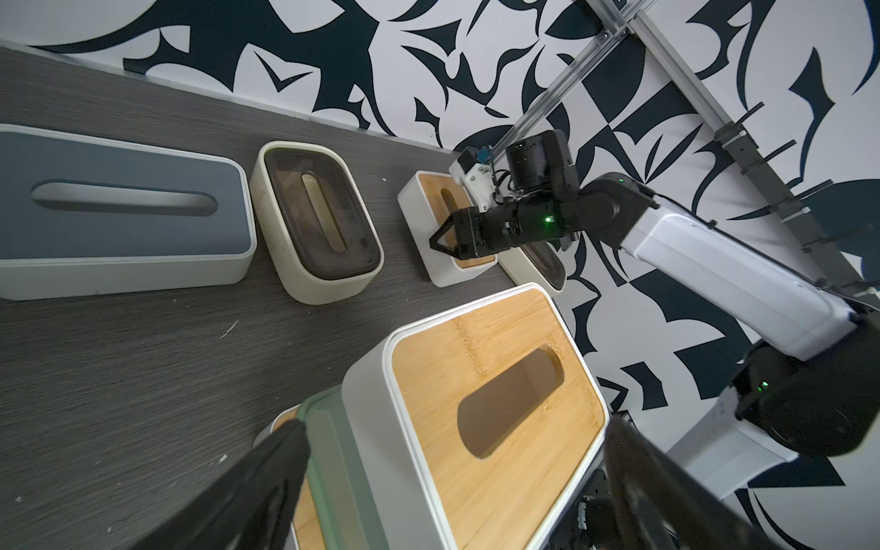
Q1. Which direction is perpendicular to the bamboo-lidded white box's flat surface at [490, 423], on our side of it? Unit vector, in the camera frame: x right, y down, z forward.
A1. (0.58, -0.47, -0.67)

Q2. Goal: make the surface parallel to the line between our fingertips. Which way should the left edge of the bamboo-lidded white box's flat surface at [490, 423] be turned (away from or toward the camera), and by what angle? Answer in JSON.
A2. {"turn": "away", "degrees": 37}

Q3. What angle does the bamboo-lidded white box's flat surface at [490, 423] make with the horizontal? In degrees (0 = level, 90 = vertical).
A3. 1°

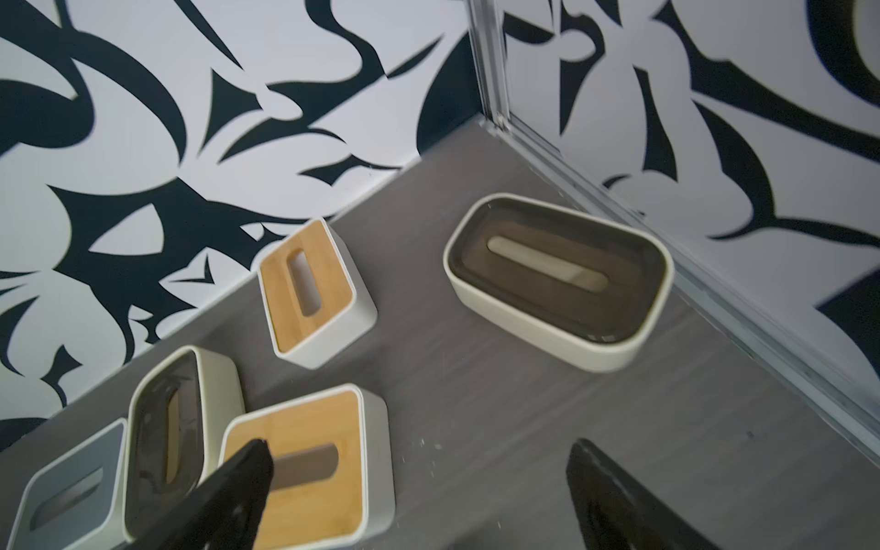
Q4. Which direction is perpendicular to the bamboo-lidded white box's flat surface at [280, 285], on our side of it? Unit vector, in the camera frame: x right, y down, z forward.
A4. (-0.31, -0.44, -0.84)

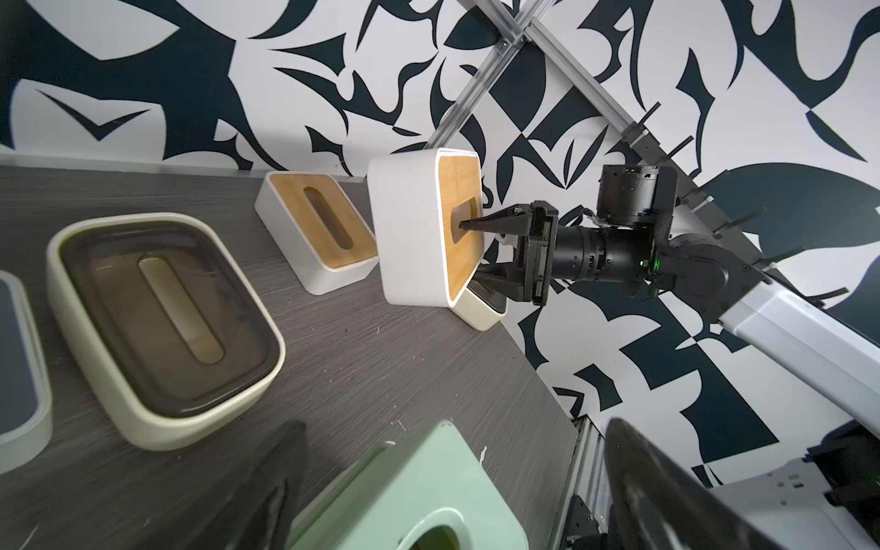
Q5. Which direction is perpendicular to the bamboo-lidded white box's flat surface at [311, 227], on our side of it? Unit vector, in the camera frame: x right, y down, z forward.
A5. (0.62, -0.55, -0.55)

